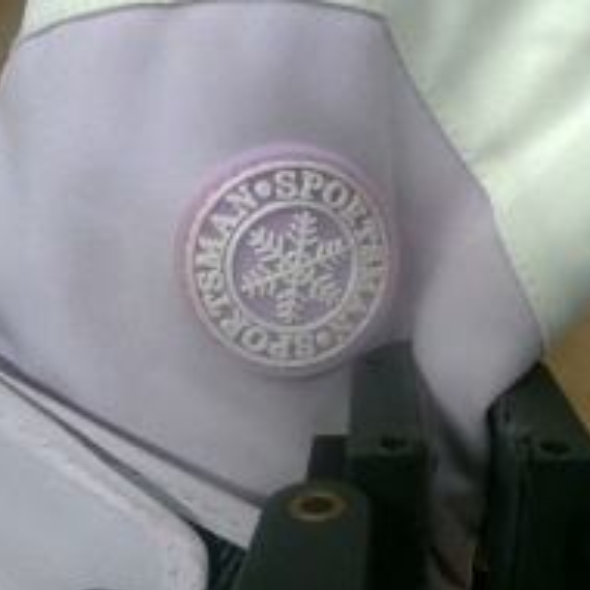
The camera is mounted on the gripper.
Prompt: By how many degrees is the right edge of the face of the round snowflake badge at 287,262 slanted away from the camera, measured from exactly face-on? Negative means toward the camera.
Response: 2

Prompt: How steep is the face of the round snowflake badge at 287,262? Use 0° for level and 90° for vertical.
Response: 49°.

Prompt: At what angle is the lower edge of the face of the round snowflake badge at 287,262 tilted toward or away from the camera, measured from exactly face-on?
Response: Away from the camera by 7°.

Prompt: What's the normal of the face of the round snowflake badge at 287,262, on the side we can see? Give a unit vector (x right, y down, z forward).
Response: [0.05, 0.17, -0.98]

